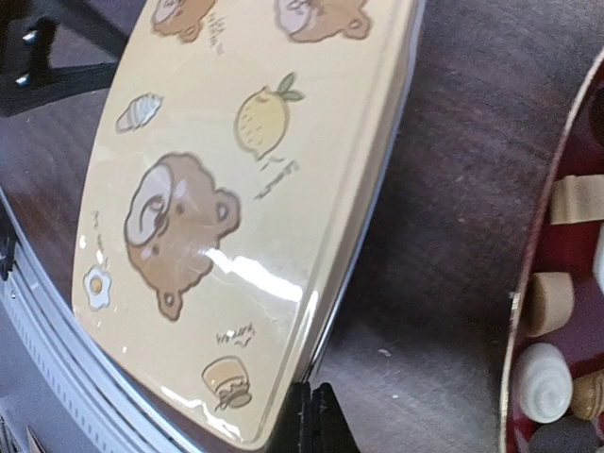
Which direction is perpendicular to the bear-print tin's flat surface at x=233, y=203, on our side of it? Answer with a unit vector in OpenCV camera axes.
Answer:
[-0.34, 0.02, -0.94]
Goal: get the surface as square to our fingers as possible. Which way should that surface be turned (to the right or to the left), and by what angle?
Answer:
Turn it 20 degrees right.
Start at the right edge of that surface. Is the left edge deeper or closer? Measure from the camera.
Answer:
Deeper.
